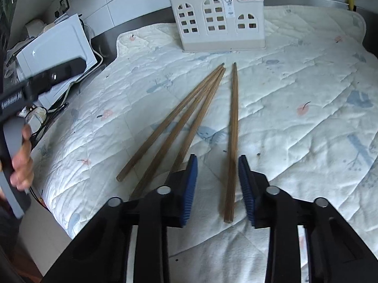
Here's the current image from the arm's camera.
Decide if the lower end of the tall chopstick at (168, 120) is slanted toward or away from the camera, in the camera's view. Toward the camera.
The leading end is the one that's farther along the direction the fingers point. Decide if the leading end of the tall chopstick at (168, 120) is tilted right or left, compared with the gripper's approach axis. Right.
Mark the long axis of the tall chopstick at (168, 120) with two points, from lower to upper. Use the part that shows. (117, 180) and (223, 63)
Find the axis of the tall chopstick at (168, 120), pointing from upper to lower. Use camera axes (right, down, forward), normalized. [-0.57, 0.74, -0.37]
